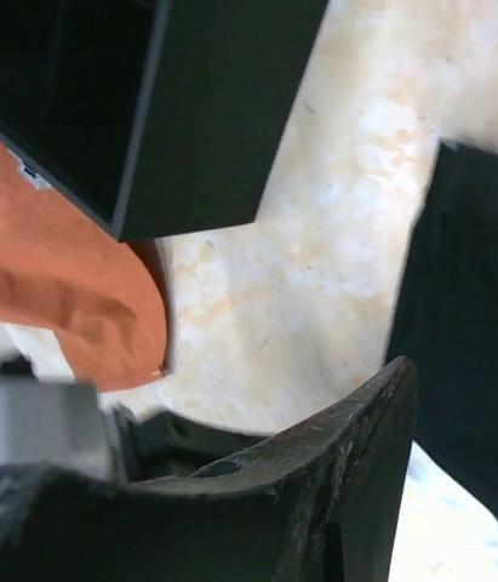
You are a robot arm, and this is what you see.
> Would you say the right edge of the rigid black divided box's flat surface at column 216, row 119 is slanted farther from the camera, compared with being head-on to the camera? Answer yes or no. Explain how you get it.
Normal (right, down, forward): [0.63, 0.59, -0.50]
Result: Yes.
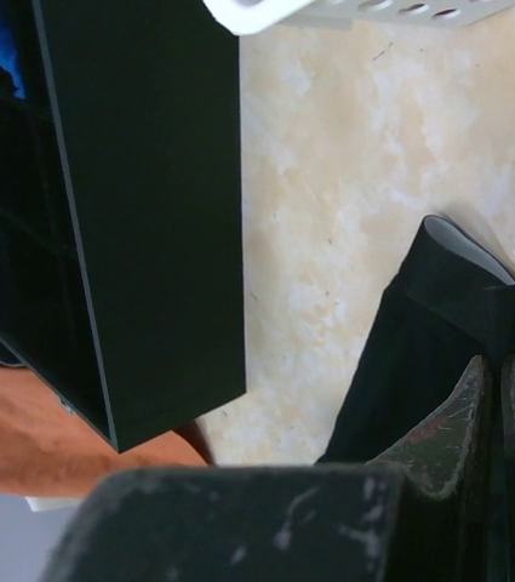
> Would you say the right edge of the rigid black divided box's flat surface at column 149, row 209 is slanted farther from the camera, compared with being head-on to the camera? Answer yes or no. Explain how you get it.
Normal (right, down, forward): [0.59, 0.39, -0.71]
Result: Yes.
